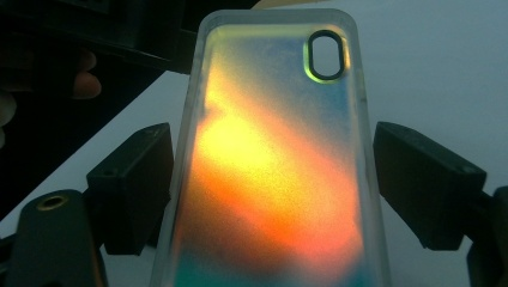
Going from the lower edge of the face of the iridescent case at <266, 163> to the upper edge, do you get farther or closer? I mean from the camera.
Farther.
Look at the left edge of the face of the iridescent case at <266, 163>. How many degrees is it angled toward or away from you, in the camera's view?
Away by 2 degrees.
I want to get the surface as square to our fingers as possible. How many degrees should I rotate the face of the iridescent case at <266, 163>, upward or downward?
Turn it down by 36 degrees.
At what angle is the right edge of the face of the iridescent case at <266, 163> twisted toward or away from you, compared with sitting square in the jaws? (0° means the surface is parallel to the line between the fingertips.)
Toward by 5 degrees.
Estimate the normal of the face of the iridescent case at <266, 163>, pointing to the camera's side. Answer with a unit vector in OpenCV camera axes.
(-0.07, -0.30, -0.95)
